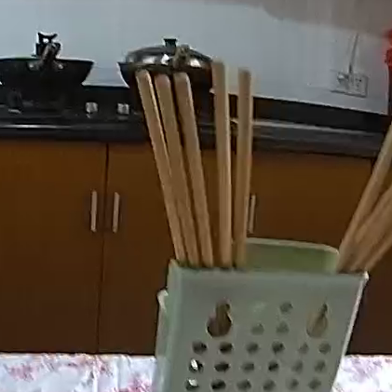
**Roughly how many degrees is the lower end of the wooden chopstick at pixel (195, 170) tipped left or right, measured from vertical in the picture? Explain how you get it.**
Ends: lower (208, 267); upper (180, 72)
Result: 8° right

